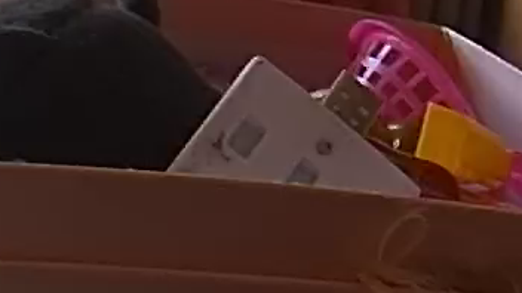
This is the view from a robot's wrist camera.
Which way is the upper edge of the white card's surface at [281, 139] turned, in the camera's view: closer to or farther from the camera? farther
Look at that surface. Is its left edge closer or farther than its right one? closer
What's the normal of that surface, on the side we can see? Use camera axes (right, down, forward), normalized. x=0.34, y=-0.42, z=-0.84
